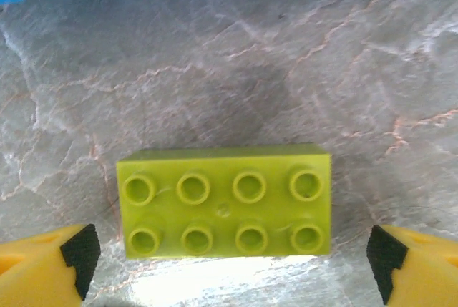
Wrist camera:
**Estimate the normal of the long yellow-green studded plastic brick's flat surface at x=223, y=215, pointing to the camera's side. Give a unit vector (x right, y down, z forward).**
[-0.07, 0.17, -0.98]

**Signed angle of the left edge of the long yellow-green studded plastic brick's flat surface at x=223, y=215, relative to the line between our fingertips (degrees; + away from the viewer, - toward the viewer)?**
3

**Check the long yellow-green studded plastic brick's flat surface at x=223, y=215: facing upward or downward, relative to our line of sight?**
down

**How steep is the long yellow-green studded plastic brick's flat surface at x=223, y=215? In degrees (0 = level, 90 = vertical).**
1 degree

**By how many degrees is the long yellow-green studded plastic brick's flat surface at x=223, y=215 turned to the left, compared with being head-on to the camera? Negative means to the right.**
5

